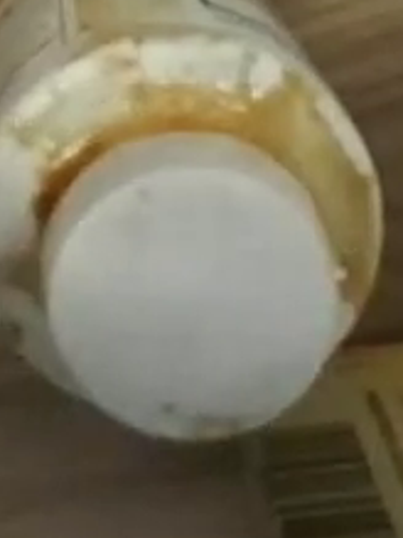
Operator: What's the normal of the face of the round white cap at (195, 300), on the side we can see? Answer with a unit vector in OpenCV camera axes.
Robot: (0.05, 0.39, -0.92)
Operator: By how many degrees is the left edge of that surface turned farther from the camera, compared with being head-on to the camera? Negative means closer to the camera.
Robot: -3
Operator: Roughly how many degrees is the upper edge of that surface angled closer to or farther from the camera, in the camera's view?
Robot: closer to the camera by 24°
